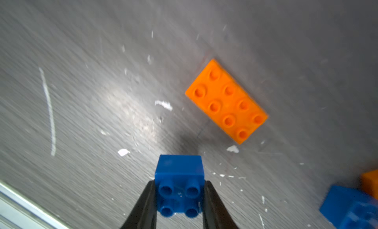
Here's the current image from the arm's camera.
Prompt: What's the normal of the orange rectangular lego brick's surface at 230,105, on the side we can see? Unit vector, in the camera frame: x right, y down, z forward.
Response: (-0.01, 0.27, -0.96)

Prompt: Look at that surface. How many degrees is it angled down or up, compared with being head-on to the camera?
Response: 13° down

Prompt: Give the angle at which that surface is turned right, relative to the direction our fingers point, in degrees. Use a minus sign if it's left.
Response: -2

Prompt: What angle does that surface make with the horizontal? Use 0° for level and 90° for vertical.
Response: 1°

